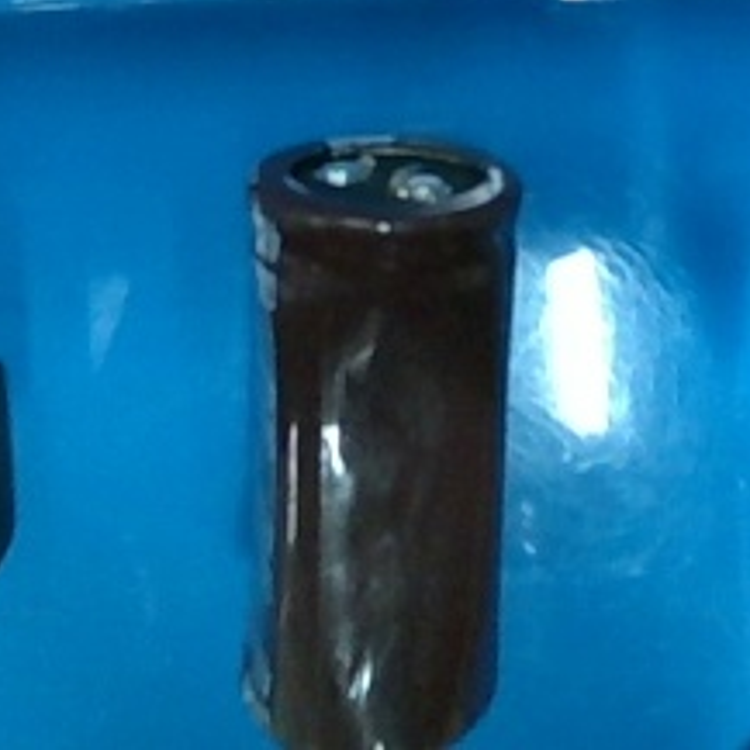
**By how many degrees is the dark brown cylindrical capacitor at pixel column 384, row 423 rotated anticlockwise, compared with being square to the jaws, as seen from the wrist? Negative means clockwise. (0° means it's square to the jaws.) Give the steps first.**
Ends: lower column 365, row 749; upper column 400, row 139
Axis, upper to lower (right, down, forward): (-0.04, 0.90, 0.43)
Fingers: (0.08, -0.39, 0.92)
Result: -5

